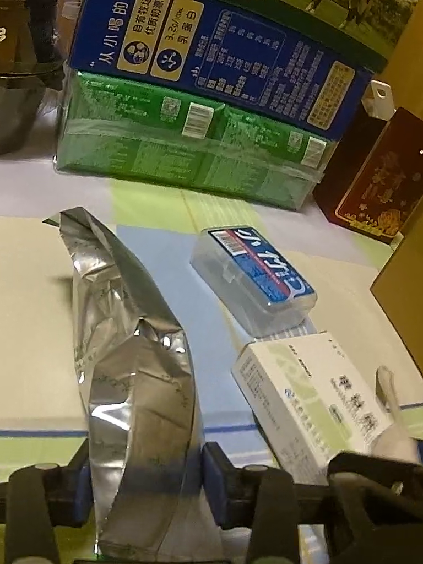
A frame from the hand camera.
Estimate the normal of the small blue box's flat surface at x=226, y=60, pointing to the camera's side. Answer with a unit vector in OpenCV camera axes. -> x=0.26, y=0.67, z=-0.70
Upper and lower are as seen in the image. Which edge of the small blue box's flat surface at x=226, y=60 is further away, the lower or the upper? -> Lower.
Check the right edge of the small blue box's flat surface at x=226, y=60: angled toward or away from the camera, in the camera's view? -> Away.
